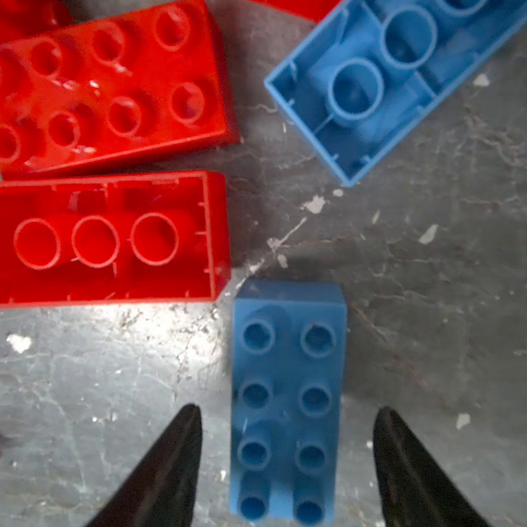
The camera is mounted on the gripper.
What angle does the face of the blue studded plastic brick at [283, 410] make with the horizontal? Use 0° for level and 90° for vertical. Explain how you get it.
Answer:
Normal (right, down, forward): [-0.10, 0.19, -0.98]
Up: [-0.13, 0.23, -0.96]
Result: 3°
